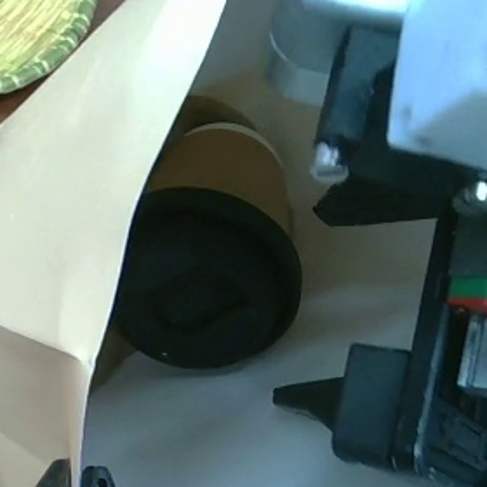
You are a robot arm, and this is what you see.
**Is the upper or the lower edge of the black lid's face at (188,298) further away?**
Lower

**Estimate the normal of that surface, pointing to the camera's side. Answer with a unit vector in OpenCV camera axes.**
(0.02, 0.51, -0.86)

